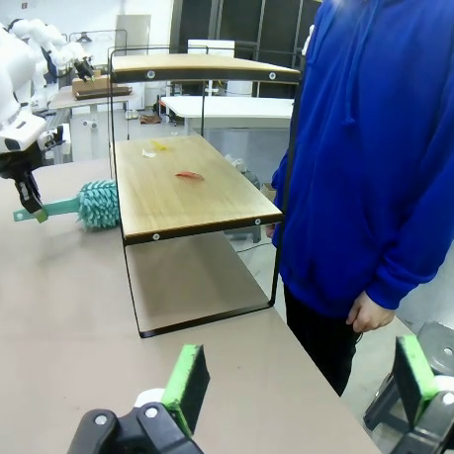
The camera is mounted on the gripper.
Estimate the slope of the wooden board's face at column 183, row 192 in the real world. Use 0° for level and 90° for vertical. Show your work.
Normal (right, down, forward): (0.04, -0.87, -0.49)
Up: (0.03, -0.87, -0.50)
Result: 1°
